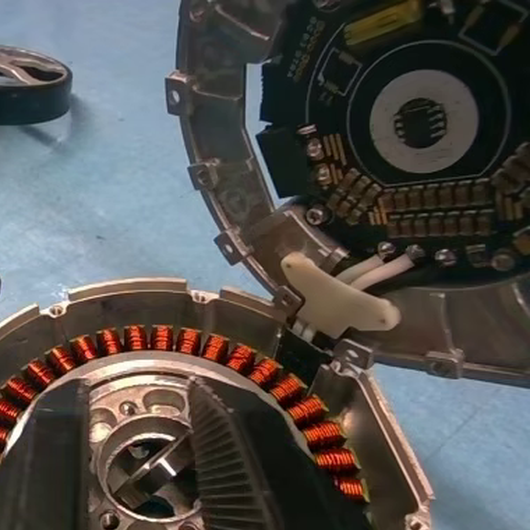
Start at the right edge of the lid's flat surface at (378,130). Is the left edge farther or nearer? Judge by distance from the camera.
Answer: farther
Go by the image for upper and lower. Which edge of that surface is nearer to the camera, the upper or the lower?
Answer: upper
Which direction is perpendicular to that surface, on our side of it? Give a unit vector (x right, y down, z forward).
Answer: x=-0.55, y=0.48, z=-0.68
